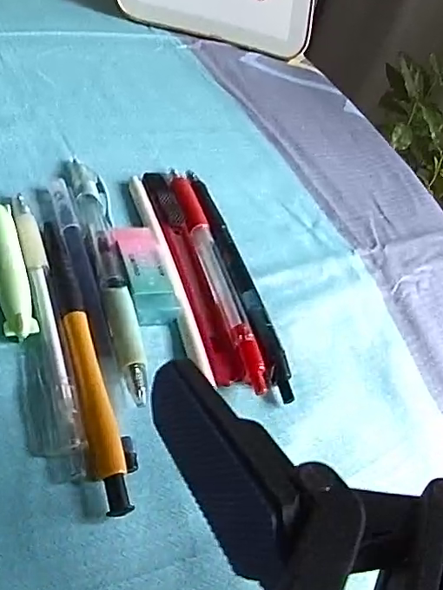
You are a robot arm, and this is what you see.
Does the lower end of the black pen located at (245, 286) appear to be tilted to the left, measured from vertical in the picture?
no

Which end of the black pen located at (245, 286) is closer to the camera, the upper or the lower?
the lower end

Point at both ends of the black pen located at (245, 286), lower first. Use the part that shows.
(291, 402) and (190, 173)

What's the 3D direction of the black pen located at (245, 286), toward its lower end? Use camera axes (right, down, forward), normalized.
[0.35, 0.79, -0.51]

